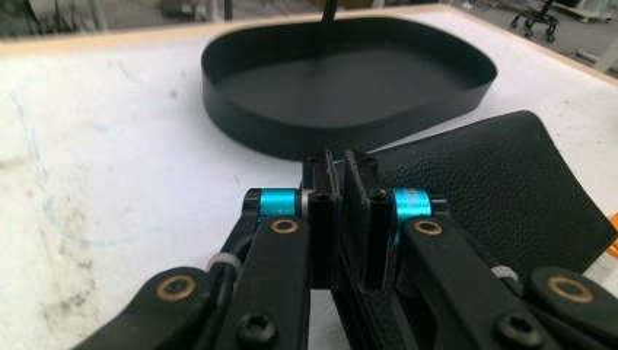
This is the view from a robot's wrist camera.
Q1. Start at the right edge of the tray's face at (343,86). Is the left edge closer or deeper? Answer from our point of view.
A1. closer

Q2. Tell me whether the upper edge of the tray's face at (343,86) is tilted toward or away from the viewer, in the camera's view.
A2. away

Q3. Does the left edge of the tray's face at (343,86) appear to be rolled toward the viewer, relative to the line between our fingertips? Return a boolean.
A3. true

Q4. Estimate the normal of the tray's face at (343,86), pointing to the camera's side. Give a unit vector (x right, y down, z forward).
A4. [0.17, -0.68, -0.71]

